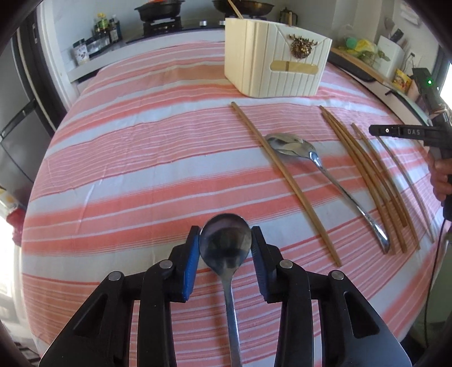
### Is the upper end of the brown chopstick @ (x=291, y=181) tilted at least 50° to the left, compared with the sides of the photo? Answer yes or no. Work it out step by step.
Ends: upper (x=231, y=102); lower (x=340, y=266)
Result: No

